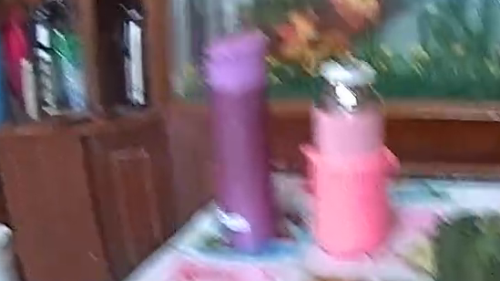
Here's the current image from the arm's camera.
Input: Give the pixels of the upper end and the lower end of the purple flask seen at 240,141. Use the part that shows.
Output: 237,31 and 248,251
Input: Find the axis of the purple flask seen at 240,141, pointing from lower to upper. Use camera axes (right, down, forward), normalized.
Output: (-0.06, -0.97, -0.22)
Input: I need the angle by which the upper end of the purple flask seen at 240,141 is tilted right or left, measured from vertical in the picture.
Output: Left by 3 deg.
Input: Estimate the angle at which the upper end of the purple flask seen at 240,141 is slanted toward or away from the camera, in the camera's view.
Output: Toward by 14 deg.
